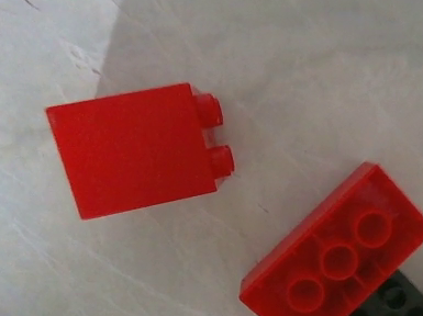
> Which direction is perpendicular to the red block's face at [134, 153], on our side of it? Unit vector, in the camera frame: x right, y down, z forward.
(-0.12, 0.05, -0.99)
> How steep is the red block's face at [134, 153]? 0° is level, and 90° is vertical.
0 degrees
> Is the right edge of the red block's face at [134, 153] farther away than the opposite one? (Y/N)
N
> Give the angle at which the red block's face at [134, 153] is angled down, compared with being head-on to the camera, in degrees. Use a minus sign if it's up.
3
